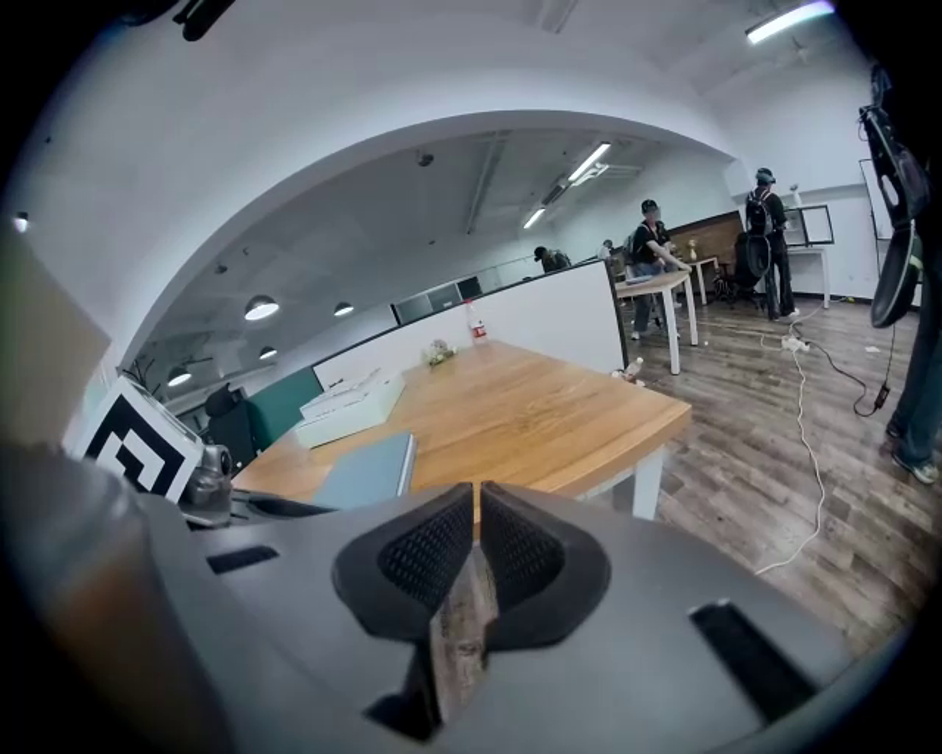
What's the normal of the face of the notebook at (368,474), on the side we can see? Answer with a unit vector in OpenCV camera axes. [-0.33, -0.90, -0.29]
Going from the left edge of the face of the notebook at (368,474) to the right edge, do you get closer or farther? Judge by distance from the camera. Closer.
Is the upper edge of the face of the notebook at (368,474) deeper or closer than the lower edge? Deeper.
